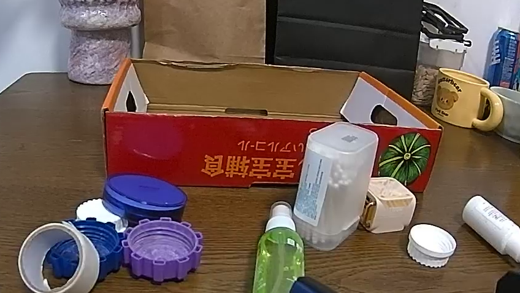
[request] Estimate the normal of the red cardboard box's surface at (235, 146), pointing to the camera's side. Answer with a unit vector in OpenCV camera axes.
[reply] (0.17, 0.44, -0.88)
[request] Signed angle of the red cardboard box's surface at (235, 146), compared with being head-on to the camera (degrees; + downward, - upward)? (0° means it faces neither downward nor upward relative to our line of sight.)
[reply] 26
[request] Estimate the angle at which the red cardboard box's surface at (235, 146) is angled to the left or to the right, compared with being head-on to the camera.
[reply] To the right by 8 degrees.
